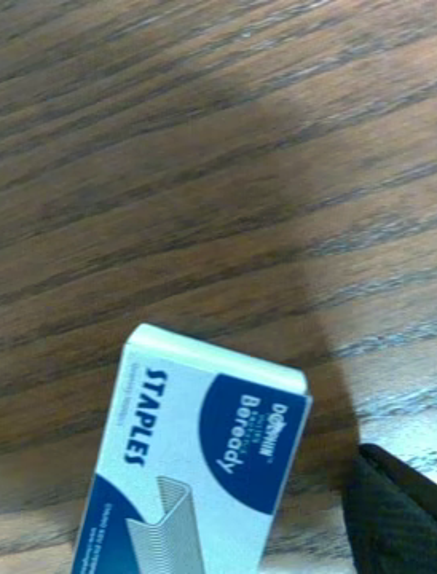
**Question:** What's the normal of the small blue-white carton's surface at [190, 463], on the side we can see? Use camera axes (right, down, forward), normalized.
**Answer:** [-0.01, 0.09, -1.00]

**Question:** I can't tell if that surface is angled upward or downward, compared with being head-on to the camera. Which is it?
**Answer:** down

